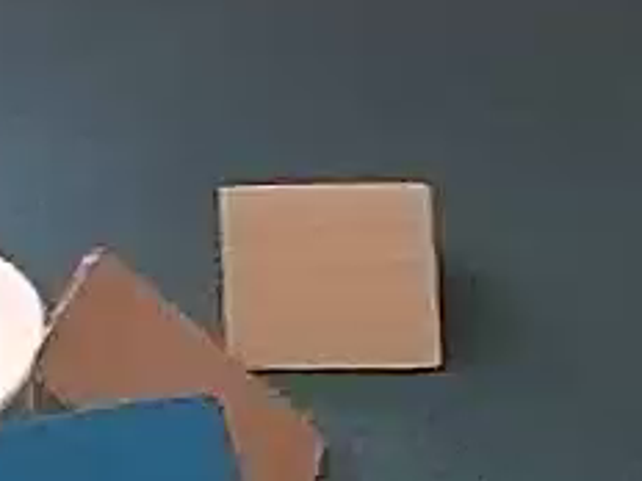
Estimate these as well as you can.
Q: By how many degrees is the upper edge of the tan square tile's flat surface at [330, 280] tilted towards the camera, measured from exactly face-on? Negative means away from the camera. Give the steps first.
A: Normal (right, down, forward): (-0.08, -0.25, -0.96)
Result: -13
